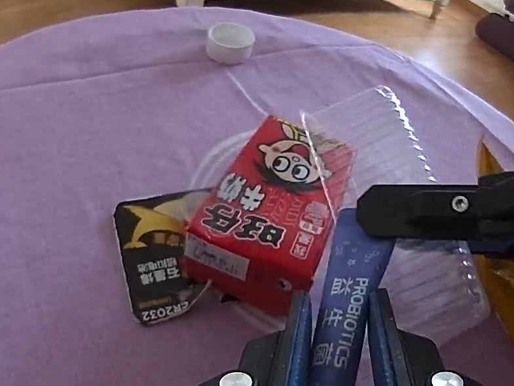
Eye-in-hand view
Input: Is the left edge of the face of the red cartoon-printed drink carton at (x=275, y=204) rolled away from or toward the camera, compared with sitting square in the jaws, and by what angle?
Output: toward by 14°
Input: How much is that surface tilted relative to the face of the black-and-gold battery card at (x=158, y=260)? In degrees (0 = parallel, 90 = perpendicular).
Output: 2°
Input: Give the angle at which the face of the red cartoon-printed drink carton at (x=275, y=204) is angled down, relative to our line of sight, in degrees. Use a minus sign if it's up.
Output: -42
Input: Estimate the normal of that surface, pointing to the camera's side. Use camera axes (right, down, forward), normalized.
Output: x=0.13, y=-0.68, z=-0.72
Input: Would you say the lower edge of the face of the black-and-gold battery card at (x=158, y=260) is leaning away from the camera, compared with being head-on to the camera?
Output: no
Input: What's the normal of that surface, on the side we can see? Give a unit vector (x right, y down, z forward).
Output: x=0.16, y=-0.68, z=-0.71
